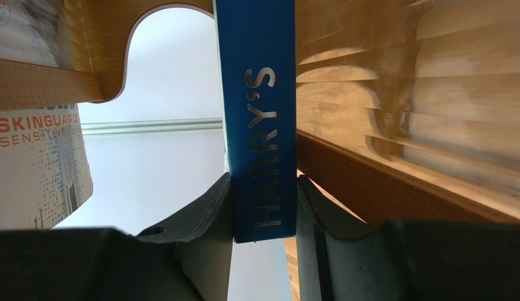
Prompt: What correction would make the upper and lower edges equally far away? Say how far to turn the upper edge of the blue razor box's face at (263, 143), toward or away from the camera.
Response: Turn it 13° away from the camera.

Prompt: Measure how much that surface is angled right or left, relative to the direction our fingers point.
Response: 9° right.

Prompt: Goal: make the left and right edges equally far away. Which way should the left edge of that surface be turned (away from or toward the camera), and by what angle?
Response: Turn it 7° away from the camera.

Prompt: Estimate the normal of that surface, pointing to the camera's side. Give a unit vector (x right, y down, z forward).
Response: (0.10, 0.25, -0.96)

